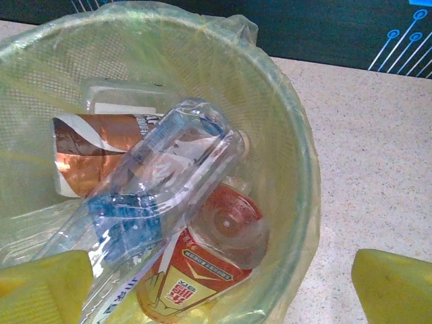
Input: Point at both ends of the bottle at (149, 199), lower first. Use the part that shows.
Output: (62, 309) and (220, 111)
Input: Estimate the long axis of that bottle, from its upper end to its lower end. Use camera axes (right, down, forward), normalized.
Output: [-0.60, 0.78, -0.17]
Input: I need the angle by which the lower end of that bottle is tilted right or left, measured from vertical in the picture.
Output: 39 deg left.
